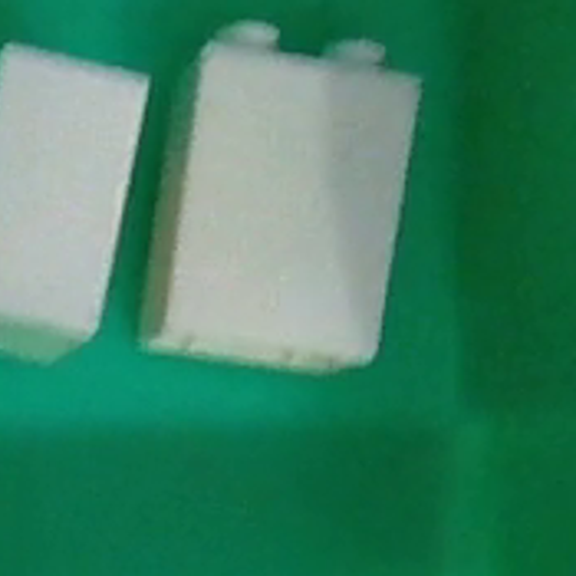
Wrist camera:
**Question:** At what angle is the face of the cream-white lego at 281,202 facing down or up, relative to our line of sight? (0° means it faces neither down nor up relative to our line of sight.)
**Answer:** up by 13 degrees

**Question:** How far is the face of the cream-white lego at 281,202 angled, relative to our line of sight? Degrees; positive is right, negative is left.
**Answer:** 19

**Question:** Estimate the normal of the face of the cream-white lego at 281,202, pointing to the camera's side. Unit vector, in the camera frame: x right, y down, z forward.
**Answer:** [0.33, -0.17, -0.93]

